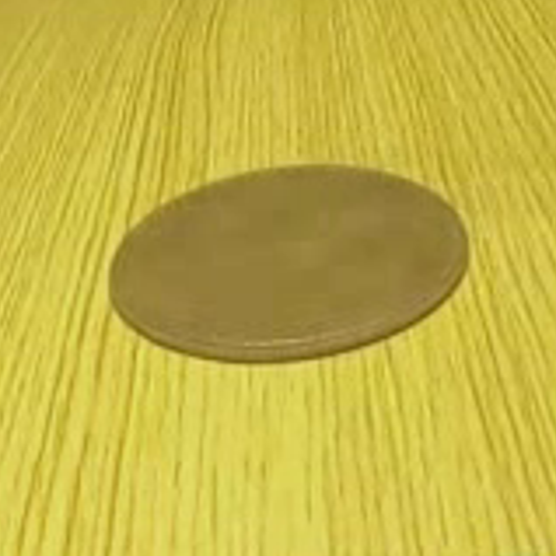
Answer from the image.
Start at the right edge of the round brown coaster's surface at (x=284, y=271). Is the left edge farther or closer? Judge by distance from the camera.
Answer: farther
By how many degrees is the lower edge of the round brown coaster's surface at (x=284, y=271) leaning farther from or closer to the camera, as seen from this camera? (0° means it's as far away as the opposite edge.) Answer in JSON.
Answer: {"direction": "closer", "degrees": 56}
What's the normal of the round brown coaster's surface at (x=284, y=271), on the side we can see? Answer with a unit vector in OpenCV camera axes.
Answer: [-0.11, -0.82, -0.56]
